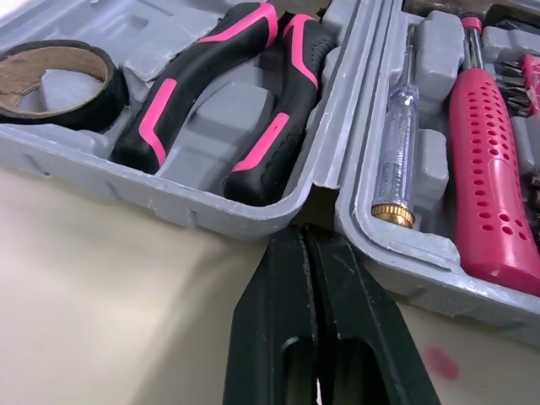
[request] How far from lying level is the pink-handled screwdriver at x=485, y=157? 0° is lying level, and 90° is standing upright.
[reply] 5 degrees.
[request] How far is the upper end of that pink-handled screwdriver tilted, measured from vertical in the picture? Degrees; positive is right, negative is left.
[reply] -7
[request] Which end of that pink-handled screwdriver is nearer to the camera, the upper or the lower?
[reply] The lower end.
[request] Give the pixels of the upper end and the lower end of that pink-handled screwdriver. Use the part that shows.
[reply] x=468, y=16 and x=500, y=294
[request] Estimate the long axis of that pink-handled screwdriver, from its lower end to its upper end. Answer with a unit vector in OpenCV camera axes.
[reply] (0.30, -0.76, 0.58)
